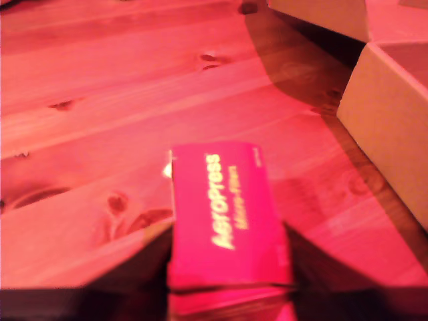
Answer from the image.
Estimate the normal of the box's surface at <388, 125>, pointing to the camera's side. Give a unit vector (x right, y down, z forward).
x=-0.97, y=0.14, z=-0.19

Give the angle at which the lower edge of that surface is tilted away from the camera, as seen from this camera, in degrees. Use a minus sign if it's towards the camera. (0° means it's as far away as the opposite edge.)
8

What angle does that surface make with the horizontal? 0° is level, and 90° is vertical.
89 degrees

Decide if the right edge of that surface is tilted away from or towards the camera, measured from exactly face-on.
towards

